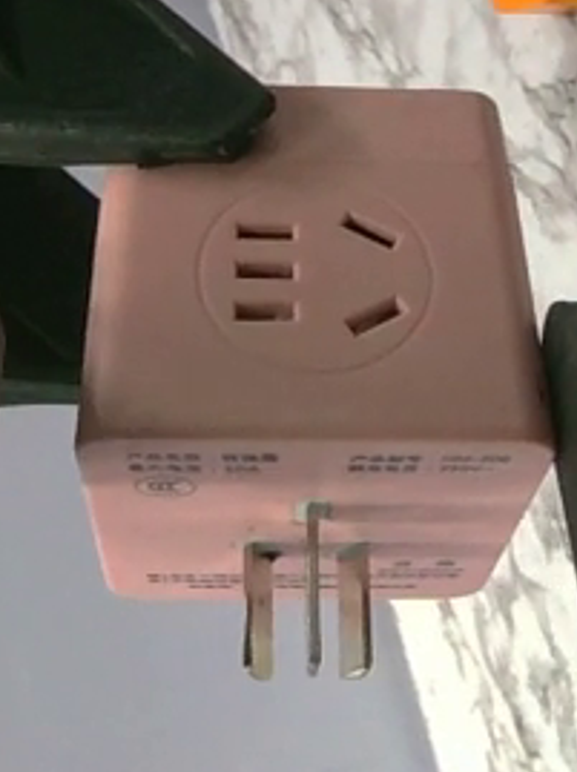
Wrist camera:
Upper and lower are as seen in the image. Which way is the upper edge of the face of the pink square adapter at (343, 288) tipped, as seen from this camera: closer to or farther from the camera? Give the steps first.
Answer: Normal (right, down, forward): (0.02, -0.46, -0.89)
Result: Farther
